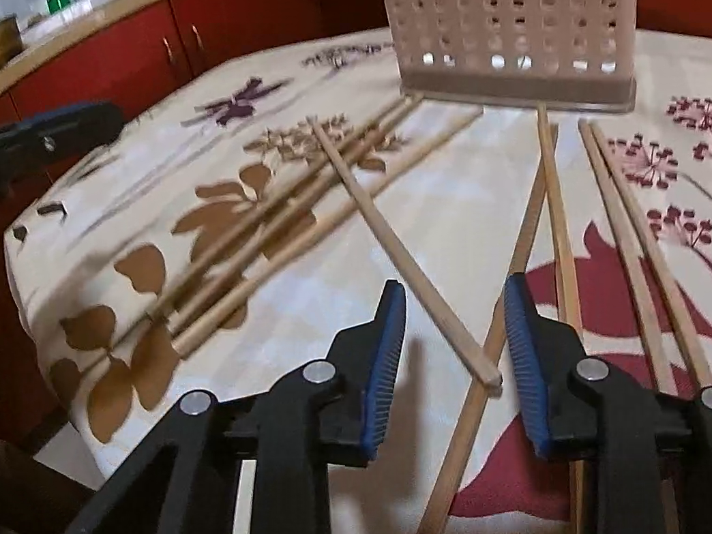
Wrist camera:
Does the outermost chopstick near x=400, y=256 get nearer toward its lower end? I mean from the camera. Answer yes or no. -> Yes
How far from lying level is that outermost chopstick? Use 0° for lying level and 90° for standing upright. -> 1°
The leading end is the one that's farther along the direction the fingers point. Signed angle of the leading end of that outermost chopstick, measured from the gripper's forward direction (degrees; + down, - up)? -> -16
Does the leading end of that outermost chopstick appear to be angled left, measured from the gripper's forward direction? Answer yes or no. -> Yes
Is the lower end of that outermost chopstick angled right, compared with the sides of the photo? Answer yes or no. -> Yes
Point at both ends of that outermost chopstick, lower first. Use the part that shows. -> x=498, y=389 and x=309, y=118
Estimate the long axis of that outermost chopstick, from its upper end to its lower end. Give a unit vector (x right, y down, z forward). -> x=0.31, y=0.59, z=-0.75
